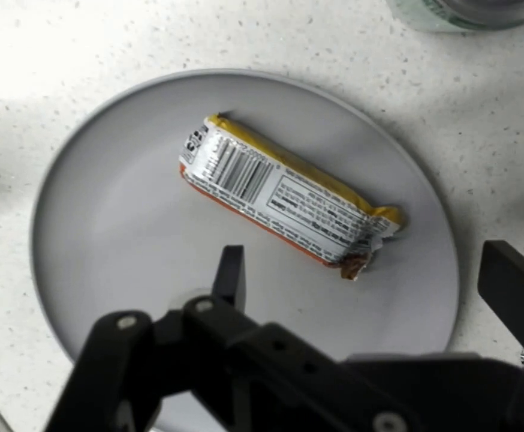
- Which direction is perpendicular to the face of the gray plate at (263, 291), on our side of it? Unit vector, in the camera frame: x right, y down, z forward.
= (-0.16, 0.39, -0.91)
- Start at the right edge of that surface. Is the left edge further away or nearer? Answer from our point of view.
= Further away.
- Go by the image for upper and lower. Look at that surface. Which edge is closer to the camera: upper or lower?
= Upper.
